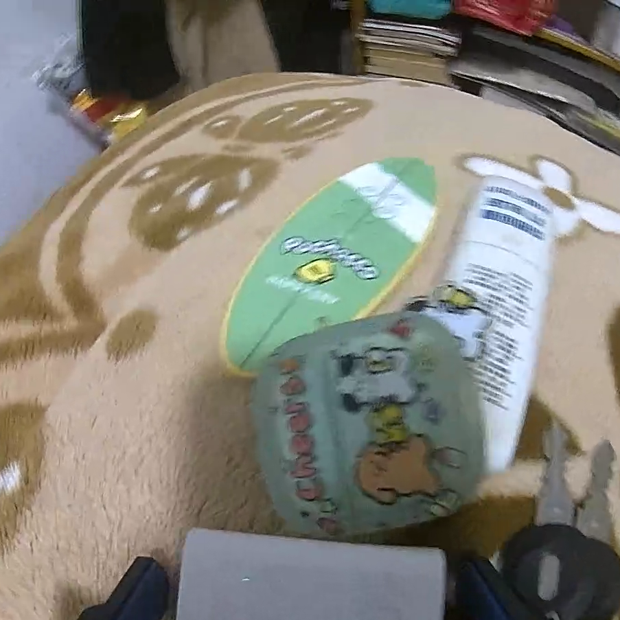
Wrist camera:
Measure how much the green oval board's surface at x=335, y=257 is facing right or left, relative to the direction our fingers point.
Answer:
8° left
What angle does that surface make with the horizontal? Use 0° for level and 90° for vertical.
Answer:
1°
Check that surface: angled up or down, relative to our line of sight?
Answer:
up
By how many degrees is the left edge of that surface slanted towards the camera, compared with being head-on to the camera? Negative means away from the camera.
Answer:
-4
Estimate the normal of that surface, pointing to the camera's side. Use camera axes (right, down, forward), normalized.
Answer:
x=-0.10, y=-0.65, z=-0.76
